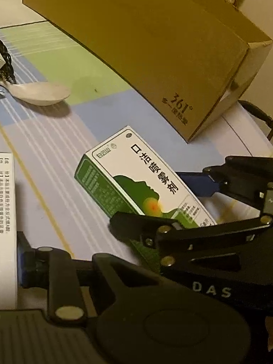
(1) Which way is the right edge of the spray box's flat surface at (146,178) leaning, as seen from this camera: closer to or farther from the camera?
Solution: farther
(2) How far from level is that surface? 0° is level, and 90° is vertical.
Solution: 2 degrees
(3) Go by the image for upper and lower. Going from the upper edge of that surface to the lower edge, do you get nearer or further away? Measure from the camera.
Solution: nearer
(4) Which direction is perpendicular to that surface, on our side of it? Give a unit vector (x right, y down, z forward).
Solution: x=0.43, y=-0.50, z=-0.75
